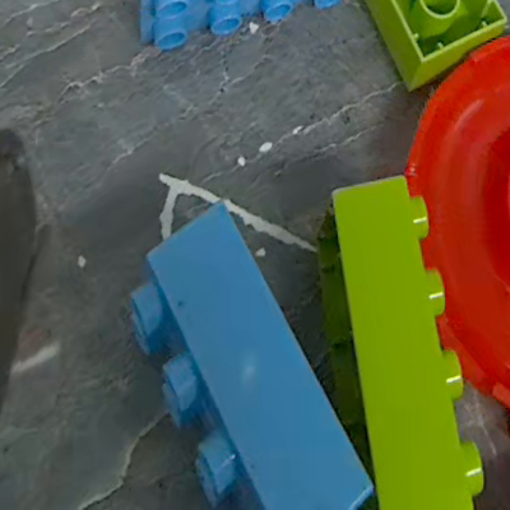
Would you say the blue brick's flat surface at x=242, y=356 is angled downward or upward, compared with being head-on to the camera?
Upward

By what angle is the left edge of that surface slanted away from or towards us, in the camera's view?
Towards us by 5 degrees

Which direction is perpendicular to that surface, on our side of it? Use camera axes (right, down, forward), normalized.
x=0.09, y=-0.31, z=-0.95

